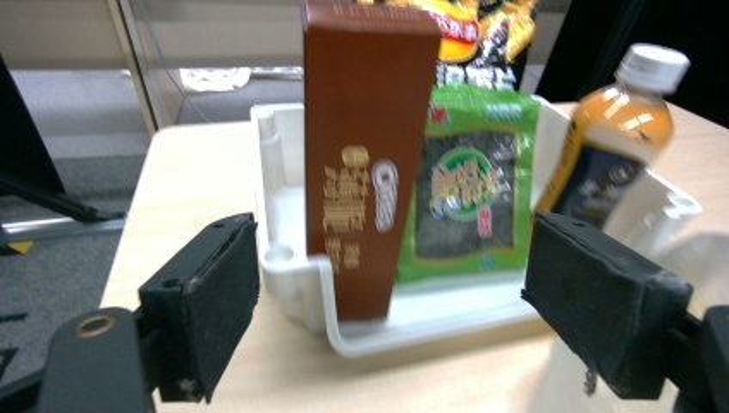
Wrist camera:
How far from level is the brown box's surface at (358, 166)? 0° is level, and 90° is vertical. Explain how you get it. Normal (right, down, forward): x=0.13, y=0.59, z=-0.79
Up: x=0.07, y=-0.78, z=-0.63
Result: 87 degrees
